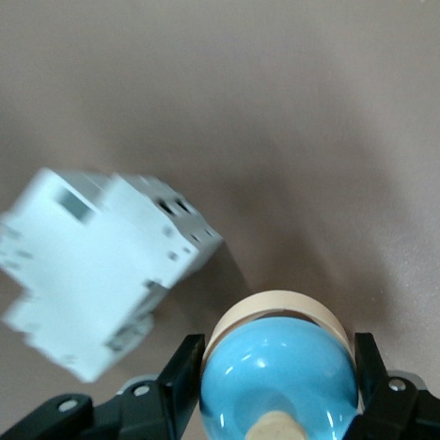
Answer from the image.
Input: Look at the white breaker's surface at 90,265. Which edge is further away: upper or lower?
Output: Lower
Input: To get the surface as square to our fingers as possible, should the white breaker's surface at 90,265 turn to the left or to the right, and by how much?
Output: Turn it right by 4°
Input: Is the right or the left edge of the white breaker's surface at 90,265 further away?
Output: Left
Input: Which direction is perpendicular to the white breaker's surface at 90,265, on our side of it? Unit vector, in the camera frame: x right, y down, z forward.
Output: [-0.28, 0.08, -0.96]
